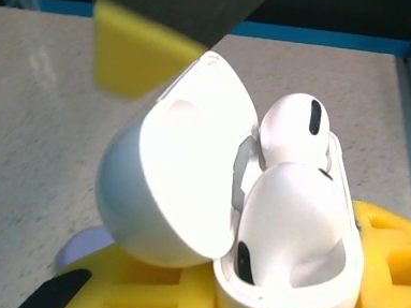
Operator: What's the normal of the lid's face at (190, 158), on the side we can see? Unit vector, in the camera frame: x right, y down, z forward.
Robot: [0.72, -0.50, -0.48]
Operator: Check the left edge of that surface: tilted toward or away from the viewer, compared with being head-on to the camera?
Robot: toward
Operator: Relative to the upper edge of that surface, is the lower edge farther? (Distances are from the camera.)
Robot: no
